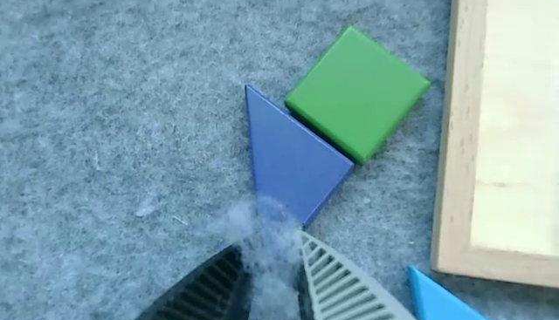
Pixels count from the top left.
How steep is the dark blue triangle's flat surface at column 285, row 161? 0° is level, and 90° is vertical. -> 4°
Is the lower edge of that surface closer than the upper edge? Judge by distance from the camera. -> yes
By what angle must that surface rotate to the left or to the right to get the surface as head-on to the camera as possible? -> turn it 1° right
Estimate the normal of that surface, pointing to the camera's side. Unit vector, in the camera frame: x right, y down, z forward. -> x=-0.03, y=-0.20, z=-0.98
